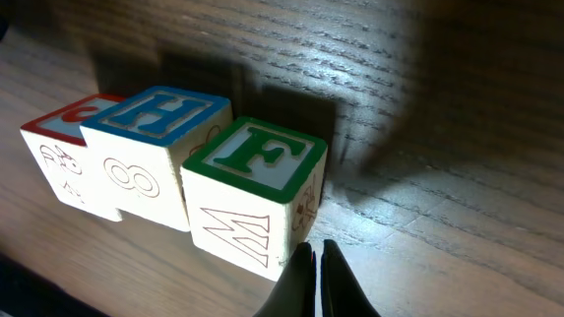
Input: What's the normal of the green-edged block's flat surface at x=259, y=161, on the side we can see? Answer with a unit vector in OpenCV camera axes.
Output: (0.02, -0.75, -0.66)
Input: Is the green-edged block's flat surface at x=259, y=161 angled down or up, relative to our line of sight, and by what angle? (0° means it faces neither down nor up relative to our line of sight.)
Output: Up by 48 degrees.
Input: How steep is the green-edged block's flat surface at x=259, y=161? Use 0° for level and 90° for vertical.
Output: 85 degrees.
